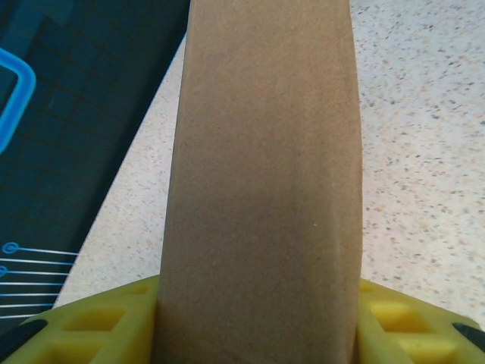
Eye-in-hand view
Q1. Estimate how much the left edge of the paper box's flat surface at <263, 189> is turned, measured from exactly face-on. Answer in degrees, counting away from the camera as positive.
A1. 4

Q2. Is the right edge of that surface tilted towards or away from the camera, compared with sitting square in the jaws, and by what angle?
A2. Towards the camera by 7 degrees

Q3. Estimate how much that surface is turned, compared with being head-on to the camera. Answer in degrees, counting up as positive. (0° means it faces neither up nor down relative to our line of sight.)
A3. 11

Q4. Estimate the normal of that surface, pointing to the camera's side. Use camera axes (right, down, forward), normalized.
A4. x=-0.14, y=-0.22, z=-0.97

